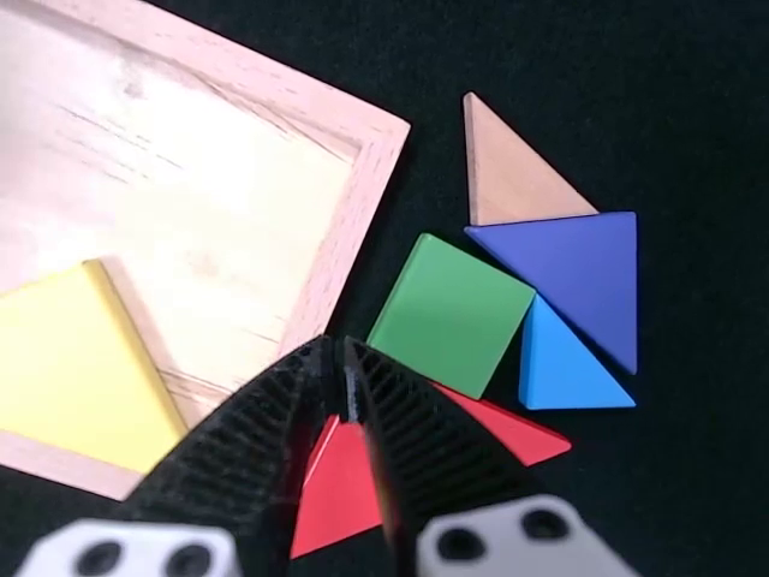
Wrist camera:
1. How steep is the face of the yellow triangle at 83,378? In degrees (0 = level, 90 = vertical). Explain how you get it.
Normal (right, down, forward): (0.13, 0.13, -0.98)
Up: (0.14, 0.14, -0.98)
Result: 1 degree.
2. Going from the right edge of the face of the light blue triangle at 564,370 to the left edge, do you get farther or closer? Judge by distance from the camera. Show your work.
Normal (right, down, forward): (0.11, 0.13, -0.98)
Result: Closer.
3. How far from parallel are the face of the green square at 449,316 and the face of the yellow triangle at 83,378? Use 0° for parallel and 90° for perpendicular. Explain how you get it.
Normal (right, down, forward): (0.14, 0.13, -0.98)
Other normal: (0.13, 0.13, -0.98)
Result: 1 degree.
